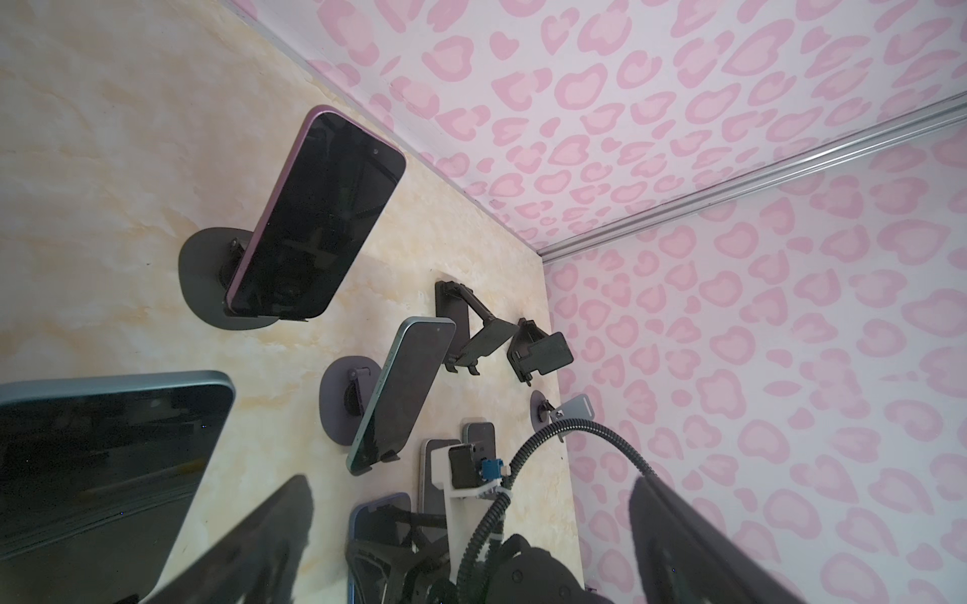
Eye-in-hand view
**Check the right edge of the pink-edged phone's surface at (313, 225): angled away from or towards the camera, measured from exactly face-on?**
away

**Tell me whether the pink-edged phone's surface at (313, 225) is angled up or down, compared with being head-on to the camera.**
down

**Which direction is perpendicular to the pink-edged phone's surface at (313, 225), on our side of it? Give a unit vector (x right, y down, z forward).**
[0.60, 0.66, -0.45]

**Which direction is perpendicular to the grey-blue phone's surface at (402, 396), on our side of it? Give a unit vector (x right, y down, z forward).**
[0.75, 0.45, -0.48]

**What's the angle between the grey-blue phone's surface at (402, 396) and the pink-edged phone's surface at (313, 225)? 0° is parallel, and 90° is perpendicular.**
15 deg

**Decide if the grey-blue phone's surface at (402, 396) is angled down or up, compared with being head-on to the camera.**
down

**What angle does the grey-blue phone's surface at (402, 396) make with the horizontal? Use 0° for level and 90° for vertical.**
41 deg

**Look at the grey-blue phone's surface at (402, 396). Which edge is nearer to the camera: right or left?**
left

